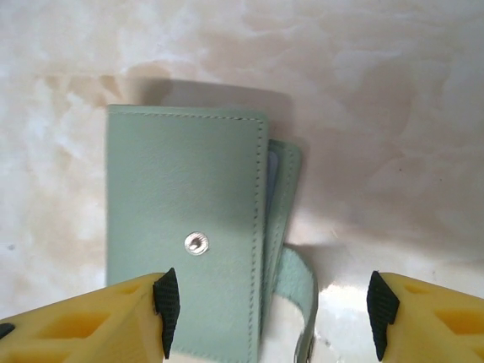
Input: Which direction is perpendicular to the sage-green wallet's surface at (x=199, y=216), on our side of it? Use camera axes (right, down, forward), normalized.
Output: (-0.29, 0.21, -0.93)
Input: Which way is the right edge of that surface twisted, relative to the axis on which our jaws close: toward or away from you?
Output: toward
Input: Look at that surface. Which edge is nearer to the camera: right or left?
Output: right
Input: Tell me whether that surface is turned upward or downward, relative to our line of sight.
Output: down
